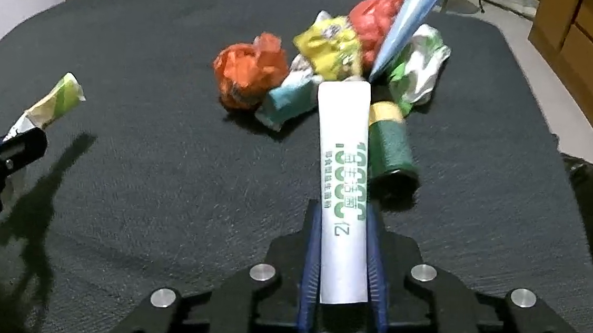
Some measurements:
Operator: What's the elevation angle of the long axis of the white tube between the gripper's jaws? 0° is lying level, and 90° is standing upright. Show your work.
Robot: Ends: lower (345, 304); upper (344, 81)
Axis, upper to lower (right, down, forward): (-0.05, 0.96, -0.28)
Up: (-0.06, -0.64, -0.77)
Result: 23°
